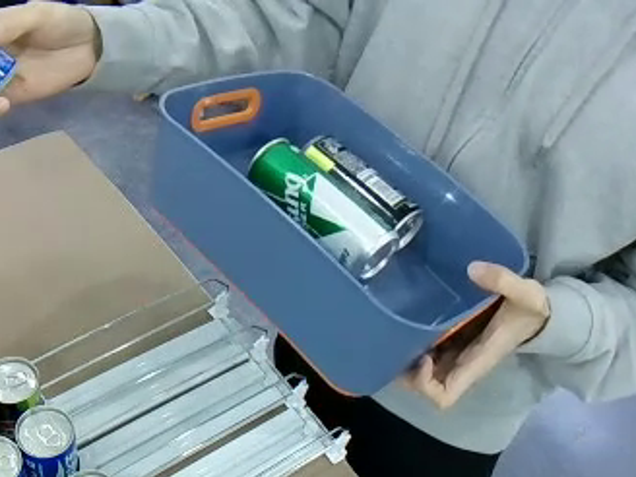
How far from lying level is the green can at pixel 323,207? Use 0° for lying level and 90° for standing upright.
3 degrees
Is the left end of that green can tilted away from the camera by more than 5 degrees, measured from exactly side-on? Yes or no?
yes
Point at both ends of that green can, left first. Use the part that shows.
258,152 and 386,264
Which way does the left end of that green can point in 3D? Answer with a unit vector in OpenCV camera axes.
[-0.70, -0.64, 0.31]
